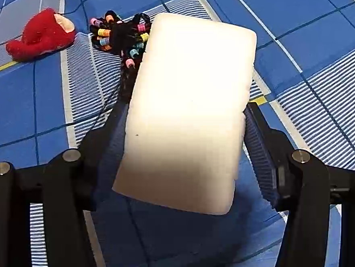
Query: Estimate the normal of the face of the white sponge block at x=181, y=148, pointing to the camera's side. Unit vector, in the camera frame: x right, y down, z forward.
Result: [-0.13, 0.04, -0.99]
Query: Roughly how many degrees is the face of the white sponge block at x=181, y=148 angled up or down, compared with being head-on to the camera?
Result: down by 6 deg
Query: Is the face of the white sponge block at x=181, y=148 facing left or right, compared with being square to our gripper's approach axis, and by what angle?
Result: left by 7 deg
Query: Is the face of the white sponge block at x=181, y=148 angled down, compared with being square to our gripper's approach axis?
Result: nope
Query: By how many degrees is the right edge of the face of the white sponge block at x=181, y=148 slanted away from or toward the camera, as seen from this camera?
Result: toward by 6 deg
